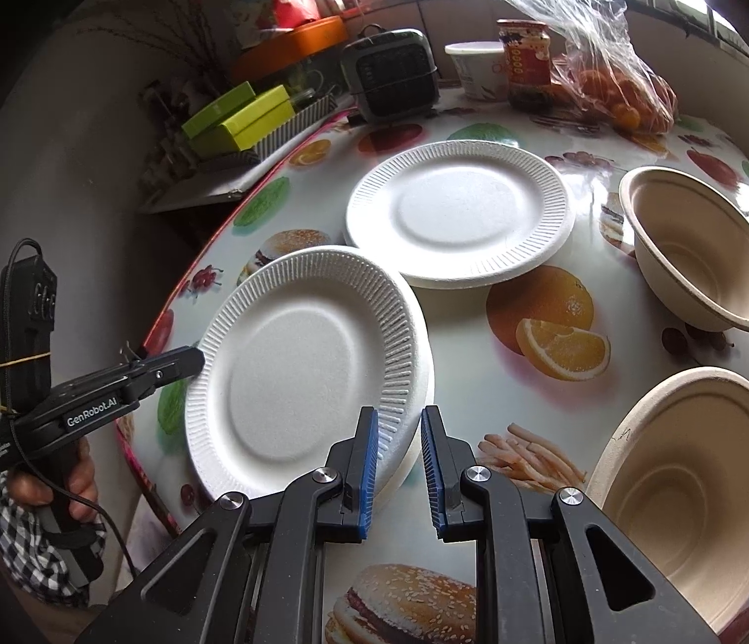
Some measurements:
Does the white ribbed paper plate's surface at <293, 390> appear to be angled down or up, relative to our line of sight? up
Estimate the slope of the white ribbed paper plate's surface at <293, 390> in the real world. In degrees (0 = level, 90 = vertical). 4°
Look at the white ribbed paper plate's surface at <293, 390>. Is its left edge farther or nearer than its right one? farther
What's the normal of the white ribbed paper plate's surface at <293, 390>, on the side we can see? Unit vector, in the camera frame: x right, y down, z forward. x=-0.36, y=-0.46, z=-0.81
